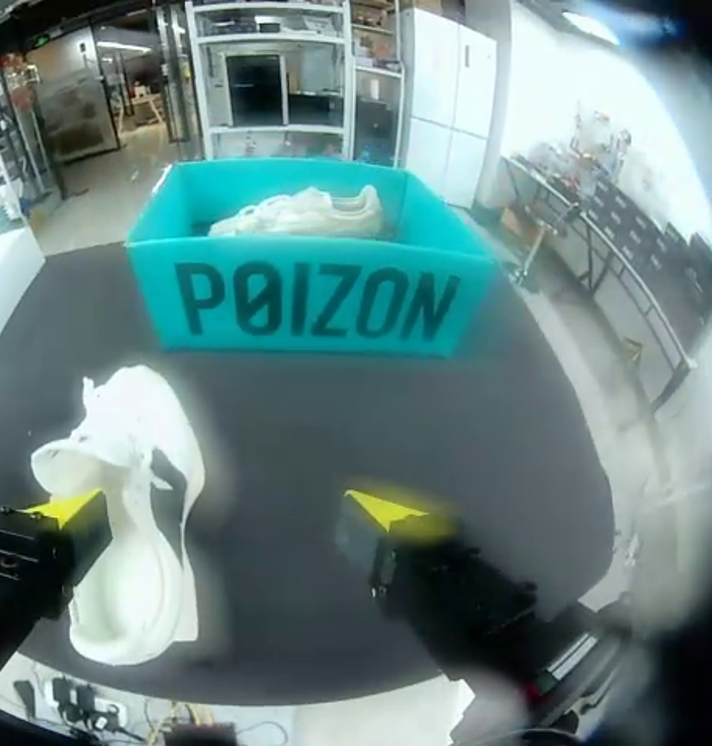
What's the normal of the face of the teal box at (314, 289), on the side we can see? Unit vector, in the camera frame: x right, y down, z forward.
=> [0.14, 0.79, -0.60]
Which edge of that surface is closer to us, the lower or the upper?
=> The upper edge.
